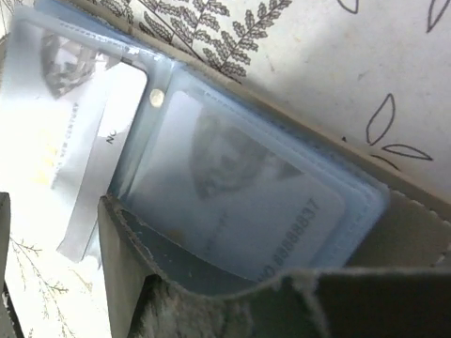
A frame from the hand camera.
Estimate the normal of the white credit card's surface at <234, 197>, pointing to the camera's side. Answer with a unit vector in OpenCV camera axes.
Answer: (-0.61, 0.10, -0.78)
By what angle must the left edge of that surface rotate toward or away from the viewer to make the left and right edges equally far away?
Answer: Turn it toward the viewer by 37°.
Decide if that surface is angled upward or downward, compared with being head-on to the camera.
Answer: Down.
